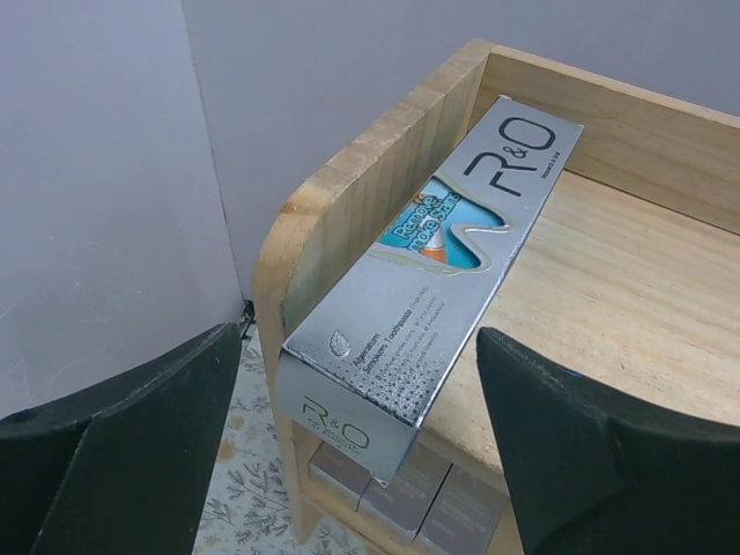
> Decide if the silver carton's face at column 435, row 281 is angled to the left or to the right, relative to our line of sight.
Right.
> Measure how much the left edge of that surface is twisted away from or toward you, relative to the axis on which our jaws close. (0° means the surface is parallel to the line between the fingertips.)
4 deg toward.
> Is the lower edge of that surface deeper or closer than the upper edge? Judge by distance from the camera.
Closer.
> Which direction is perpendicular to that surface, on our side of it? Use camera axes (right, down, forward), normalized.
x=0.08, y=-0.64, z=-0.77
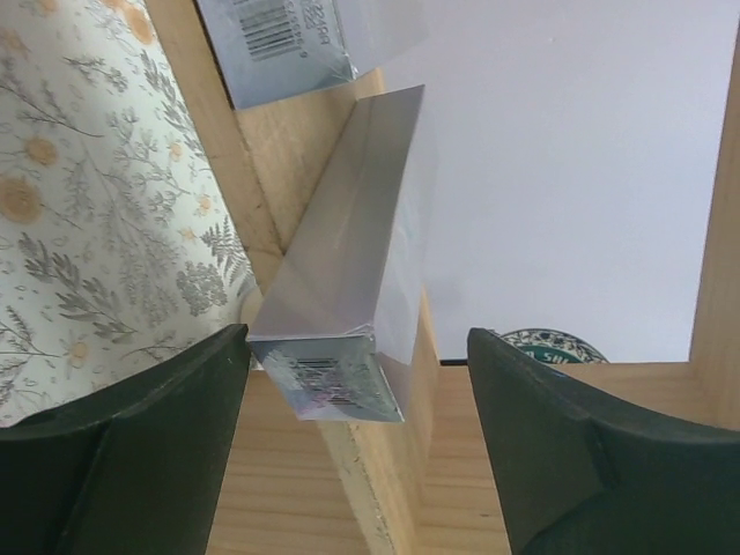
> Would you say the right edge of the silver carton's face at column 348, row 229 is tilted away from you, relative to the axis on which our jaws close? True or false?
False.
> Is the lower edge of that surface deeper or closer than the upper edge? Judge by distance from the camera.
Closer.
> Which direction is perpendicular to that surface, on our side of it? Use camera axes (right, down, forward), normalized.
x=-0.28, y=-0.72, z=-0.63
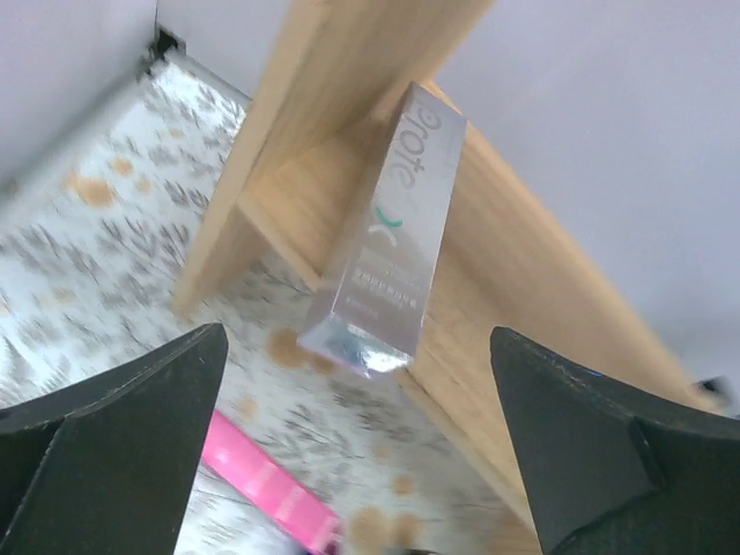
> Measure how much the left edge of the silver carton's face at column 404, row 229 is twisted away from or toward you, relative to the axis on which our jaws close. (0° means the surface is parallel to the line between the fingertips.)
28 deg toward.
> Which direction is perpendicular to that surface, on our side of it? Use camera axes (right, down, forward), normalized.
x=0.49, y=-0.38, z=-0.78
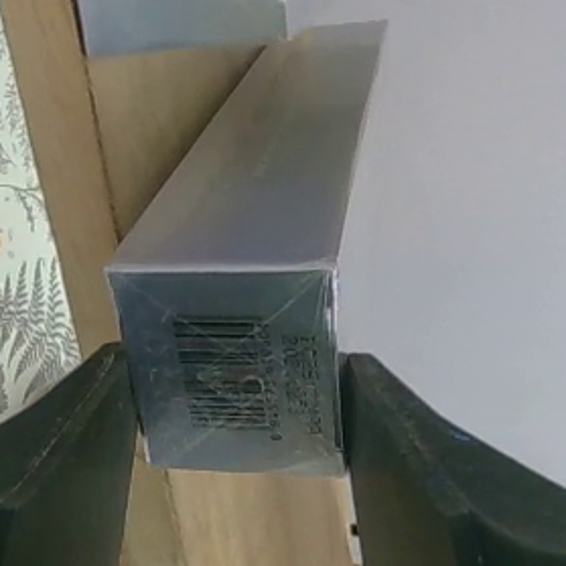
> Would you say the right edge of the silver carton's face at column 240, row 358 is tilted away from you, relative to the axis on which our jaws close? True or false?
False.
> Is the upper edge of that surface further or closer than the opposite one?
Closer.
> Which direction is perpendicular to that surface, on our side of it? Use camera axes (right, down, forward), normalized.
x=-0.15, y=0.47, z=-0.87
